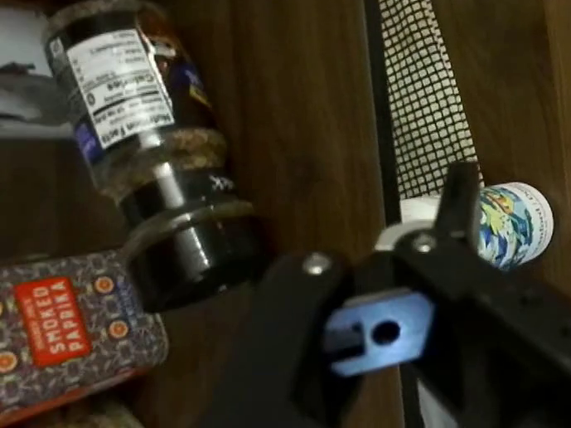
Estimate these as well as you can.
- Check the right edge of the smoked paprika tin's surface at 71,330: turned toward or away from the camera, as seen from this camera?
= Away
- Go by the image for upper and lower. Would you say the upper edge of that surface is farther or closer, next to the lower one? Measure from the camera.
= Farther
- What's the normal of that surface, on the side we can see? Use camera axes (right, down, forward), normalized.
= x=0.63, y=-0.41, z=-0.66
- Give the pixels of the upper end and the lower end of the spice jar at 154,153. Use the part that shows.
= 90,0 and 213,294
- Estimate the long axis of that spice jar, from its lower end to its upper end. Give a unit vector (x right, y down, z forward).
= x=-0.39, y=-0.90, z=0.21
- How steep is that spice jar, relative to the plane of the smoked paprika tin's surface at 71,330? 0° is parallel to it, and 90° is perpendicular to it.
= 1 degree
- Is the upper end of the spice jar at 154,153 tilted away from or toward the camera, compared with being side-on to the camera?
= Away
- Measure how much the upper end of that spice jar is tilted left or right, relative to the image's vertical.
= 23 degrees left
